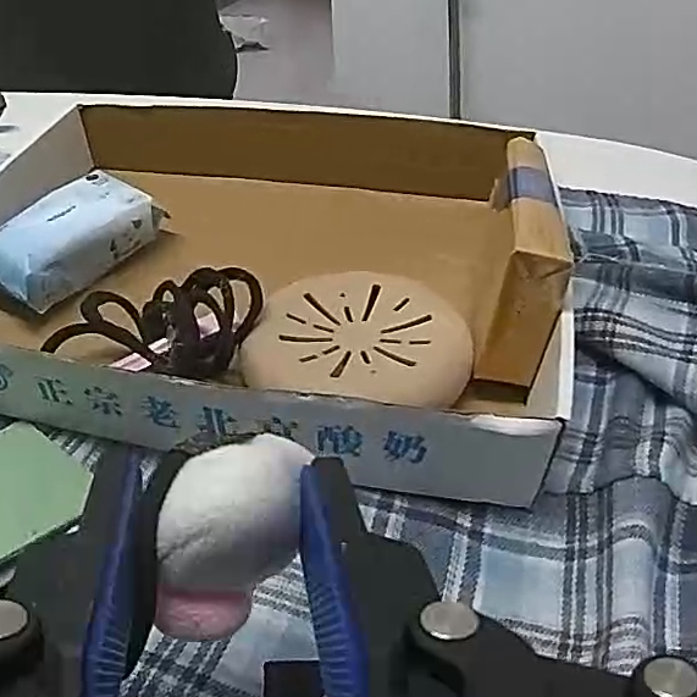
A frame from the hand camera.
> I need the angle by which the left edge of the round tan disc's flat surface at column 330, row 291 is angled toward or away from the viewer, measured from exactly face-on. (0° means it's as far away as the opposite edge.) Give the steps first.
Normal (right, down, forward): [0.07, -0.78, -0.62]
Result: toward by 5 degrees
